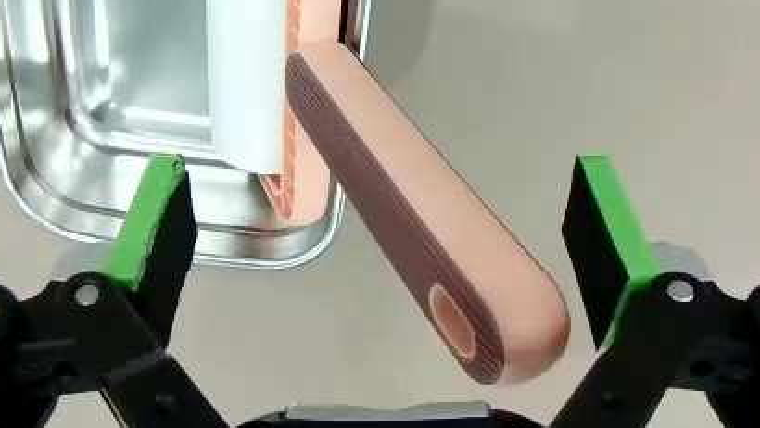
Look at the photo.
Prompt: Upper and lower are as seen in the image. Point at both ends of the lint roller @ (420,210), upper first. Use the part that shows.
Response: (305,43) and (539,374)

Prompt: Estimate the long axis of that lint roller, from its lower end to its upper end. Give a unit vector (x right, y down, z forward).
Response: [-0.40, -0.65, 0.65]

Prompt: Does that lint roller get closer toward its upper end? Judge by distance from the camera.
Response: No

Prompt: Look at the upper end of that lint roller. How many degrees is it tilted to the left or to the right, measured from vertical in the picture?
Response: 35 degrees left

